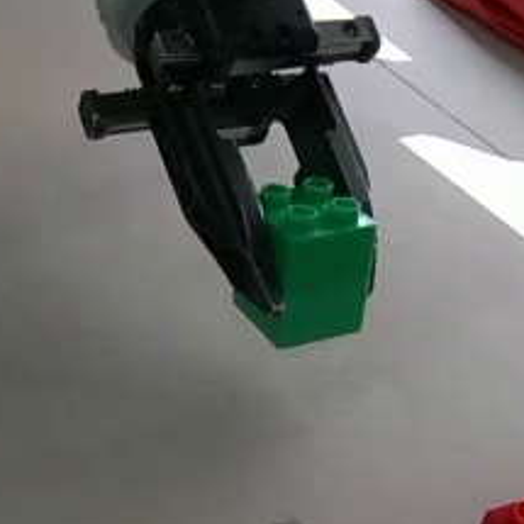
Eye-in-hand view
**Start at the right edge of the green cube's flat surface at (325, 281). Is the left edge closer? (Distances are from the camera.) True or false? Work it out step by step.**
Normal (right, down, forward): x=0.41, y=0.45, z=-0.79
Result: true

